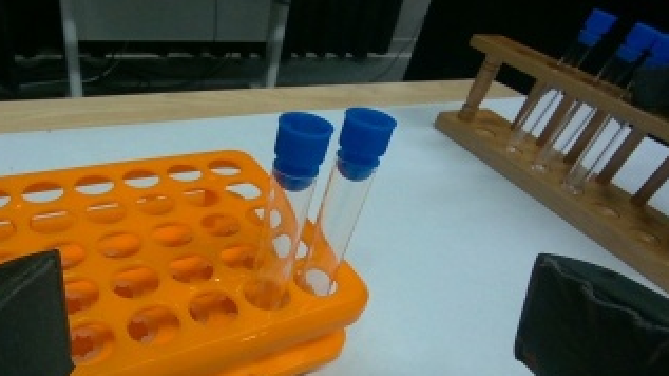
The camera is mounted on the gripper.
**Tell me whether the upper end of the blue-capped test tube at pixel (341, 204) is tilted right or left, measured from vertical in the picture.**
right

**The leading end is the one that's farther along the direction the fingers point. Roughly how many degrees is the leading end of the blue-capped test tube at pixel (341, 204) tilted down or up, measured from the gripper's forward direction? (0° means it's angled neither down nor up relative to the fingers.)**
down by 65 deg

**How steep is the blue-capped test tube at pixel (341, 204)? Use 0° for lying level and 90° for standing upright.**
88 deg

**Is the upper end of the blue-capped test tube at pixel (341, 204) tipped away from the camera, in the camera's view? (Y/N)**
N

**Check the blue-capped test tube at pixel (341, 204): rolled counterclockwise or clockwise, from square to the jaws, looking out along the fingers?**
clockwise

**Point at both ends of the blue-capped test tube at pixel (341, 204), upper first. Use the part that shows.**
(376, 110) and (309, 292)

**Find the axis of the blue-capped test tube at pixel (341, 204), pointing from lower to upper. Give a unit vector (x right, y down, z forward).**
[0.27, -0.81, -0.52]

